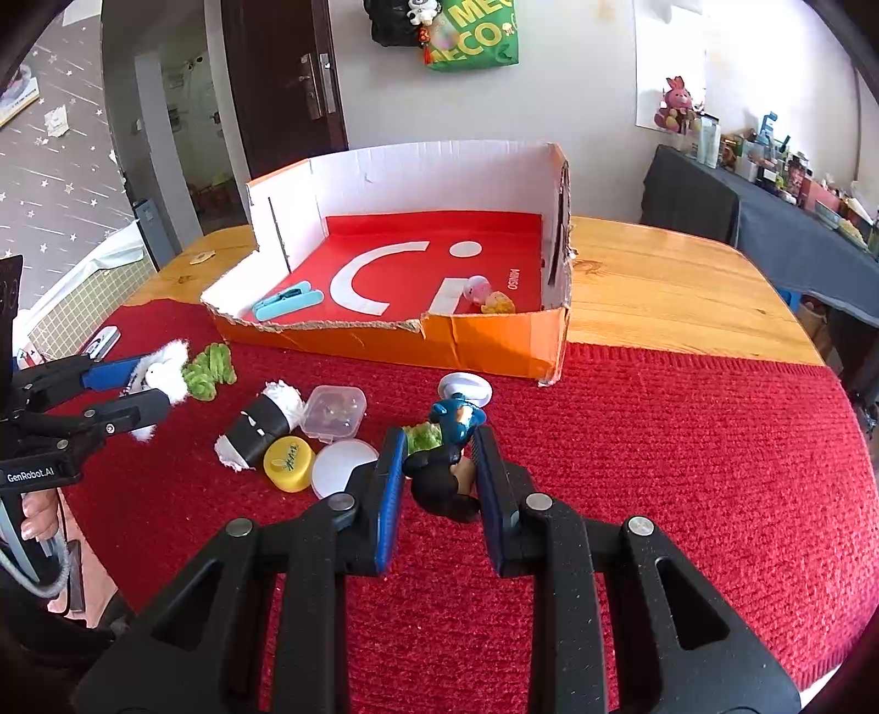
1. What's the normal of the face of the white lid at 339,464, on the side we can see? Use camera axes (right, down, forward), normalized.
x=-0.10, y=-0.71, z=-0.69
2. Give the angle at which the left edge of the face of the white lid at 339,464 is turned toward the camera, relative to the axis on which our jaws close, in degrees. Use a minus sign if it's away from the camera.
-6
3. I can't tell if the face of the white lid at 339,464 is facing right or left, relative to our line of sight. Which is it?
left
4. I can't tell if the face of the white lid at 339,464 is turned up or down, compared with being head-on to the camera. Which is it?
up
